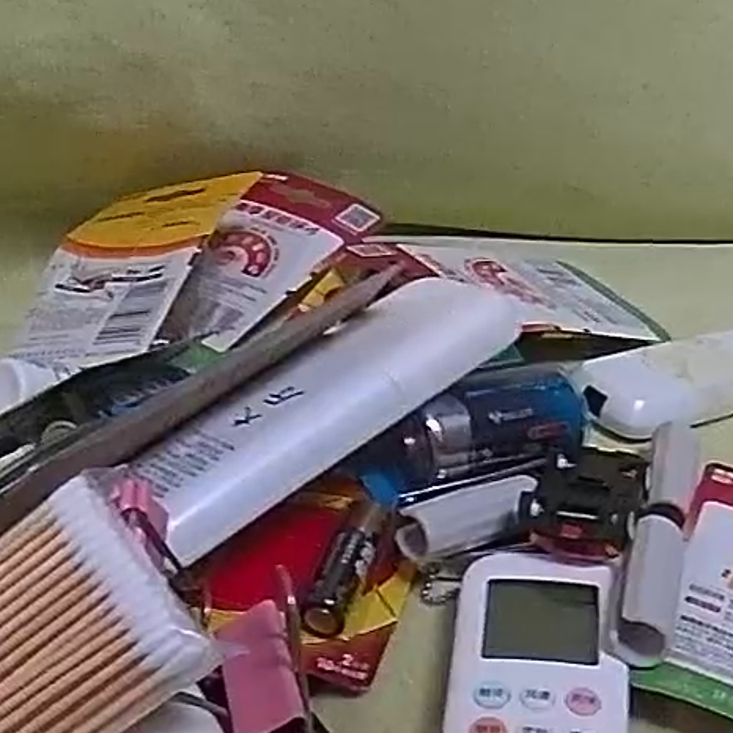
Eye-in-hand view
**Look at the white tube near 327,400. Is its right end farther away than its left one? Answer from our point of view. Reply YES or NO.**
YES

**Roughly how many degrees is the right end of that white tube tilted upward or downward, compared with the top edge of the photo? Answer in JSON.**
{"direction": "up", "degrees": 34}

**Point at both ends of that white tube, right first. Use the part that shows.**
507,283 and 149,526

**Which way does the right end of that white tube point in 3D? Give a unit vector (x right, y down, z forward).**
(0.70, -0.49, 0.52)

